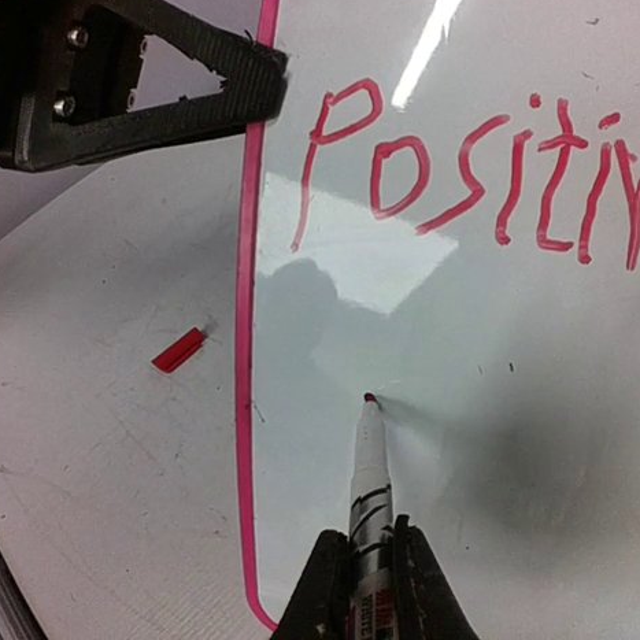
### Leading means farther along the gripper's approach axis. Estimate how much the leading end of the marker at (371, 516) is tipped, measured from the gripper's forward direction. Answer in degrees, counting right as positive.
0

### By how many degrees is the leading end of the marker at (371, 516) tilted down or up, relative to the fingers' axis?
down by 7 deg

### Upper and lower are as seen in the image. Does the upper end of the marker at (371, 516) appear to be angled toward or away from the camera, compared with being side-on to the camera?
away

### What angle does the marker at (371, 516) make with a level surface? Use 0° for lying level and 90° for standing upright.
29 deg

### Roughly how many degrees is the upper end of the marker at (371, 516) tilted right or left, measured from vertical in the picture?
left by 1 deg

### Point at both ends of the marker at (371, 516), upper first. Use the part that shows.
(369, 393) and (373, 639)

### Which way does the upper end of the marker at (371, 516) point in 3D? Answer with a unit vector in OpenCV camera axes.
x=0.09, y=-0.36, z=0.93

